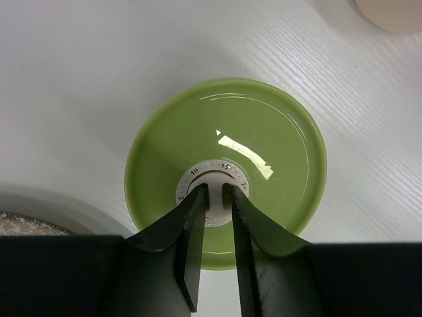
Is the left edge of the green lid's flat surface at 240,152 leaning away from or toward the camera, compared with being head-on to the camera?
toward

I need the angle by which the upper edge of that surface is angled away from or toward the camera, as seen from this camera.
15 degrees toward

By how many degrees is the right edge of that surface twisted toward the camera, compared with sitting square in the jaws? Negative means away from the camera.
-7

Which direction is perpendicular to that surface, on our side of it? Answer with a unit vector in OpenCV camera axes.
[0.09, 0.28, -0.95]

